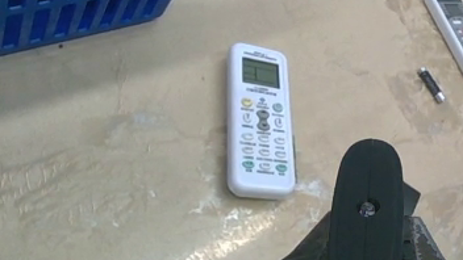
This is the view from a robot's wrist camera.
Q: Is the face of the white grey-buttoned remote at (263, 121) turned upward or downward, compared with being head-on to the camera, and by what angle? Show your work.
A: Normal (right, down, forward): (0.28, -0.47, -0.83)
Result: Up by 31 deg.
